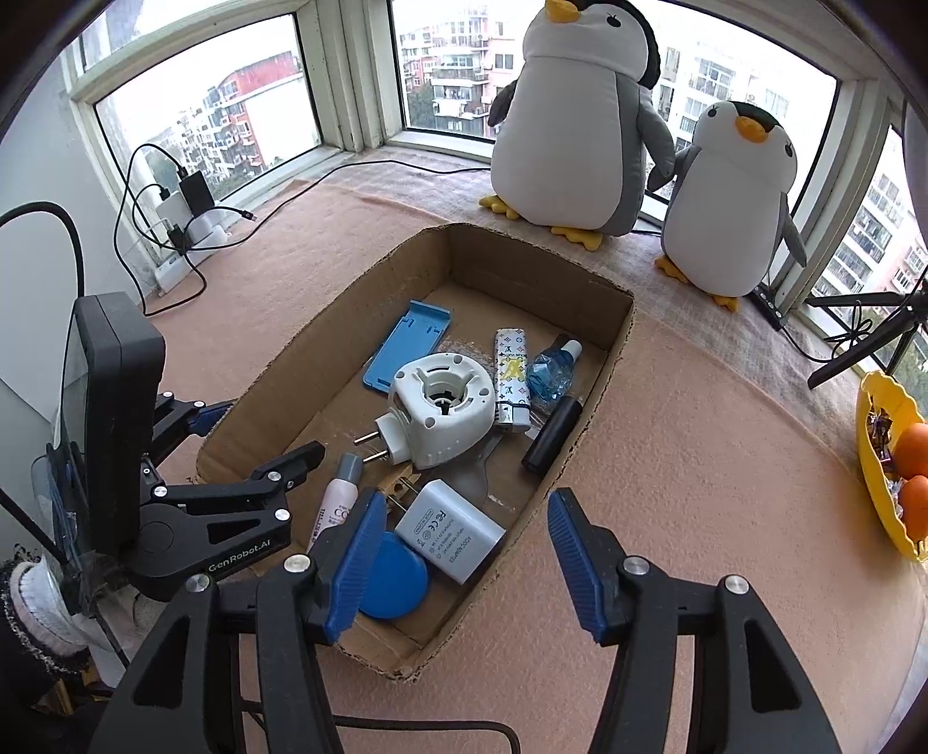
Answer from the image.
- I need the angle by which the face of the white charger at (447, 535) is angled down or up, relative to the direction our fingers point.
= 21 degrees up
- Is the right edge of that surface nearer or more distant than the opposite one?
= Nearer
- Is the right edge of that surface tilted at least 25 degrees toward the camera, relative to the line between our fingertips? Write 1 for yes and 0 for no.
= 0
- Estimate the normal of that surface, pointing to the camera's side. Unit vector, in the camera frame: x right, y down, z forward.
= (-0.27, -0.17, -0.95)
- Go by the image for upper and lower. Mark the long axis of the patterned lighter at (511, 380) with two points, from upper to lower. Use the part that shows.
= (508, 328) and (512, 433)
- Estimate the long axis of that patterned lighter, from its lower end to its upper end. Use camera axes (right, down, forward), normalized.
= (0.05, -0.79, 0.62)
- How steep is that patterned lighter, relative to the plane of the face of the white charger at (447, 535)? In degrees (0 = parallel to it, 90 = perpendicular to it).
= 27 degrees
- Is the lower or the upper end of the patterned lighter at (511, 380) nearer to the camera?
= Lower
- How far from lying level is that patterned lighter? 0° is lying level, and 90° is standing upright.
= 4 degrees
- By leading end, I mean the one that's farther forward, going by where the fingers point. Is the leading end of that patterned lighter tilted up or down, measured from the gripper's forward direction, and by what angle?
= 41 degrees up
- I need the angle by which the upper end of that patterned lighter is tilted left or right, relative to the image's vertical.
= 2 degrees left
